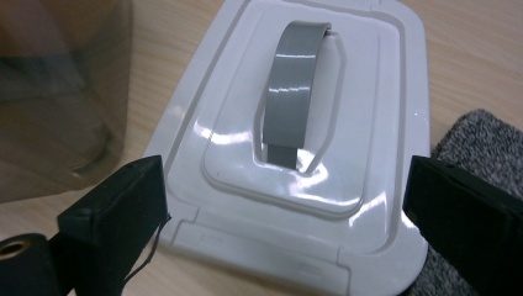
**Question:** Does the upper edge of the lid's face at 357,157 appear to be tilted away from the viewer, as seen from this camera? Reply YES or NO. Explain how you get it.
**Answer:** Normal (right, down, forward): x=0.01, y=-0.46, z=-0.89
Result: YES

